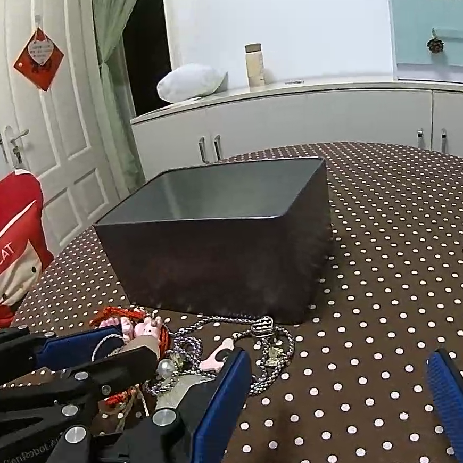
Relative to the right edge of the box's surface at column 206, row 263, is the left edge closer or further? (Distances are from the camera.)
further
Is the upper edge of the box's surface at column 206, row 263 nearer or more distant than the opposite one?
nearer
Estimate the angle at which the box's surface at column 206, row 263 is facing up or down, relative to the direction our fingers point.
down by 22°
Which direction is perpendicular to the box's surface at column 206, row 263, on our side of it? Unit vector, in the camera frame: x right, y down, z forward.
(-0.42, 0.50, -0.76)
